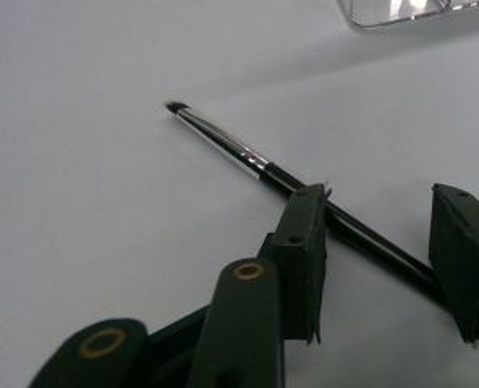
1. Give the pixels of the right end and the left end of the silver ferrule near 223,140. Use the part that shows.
266,167 and 177,111
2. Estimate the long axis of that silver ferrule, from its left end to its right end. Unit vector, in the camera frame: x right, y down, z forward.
[0.72, 0.51, -0.48]
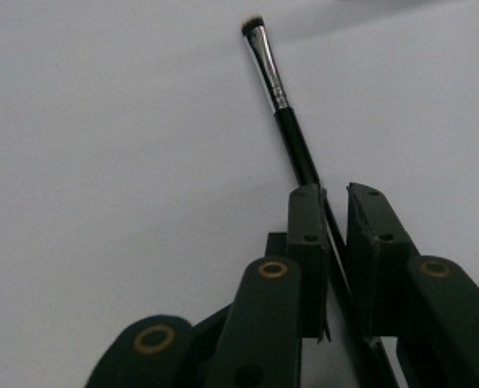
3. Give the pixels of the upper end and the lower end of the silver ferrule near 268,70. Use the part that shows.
253,28 and 281,109
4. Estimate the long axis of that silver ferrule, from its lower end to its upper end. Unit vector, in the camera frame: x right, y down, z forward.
[-0.23, -0.88, 0.42]
